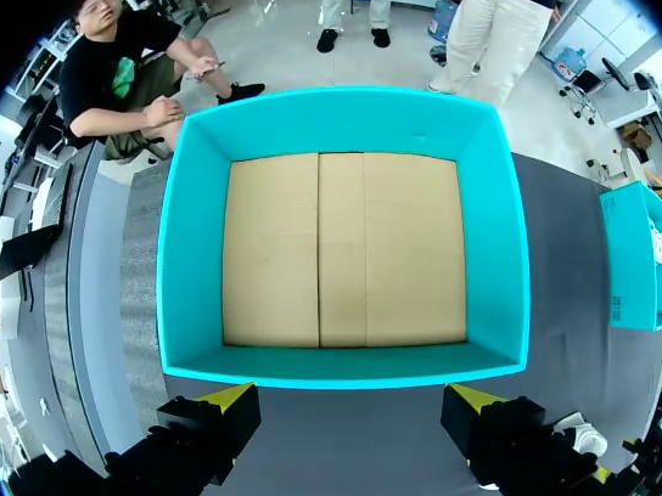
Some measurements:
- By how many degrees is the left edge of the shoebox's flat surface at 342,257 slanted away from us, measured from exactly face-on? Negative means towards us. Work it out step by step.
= Normal (right, down, forward): [-0.07, -0.17, -0.98]
Result: 1
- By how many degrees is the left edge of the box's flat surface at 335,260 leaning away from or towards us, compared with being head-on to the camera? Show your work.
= Normal (right, down, forward): [-0.07, -0.17, -0.98]
Result: 3 degrees away
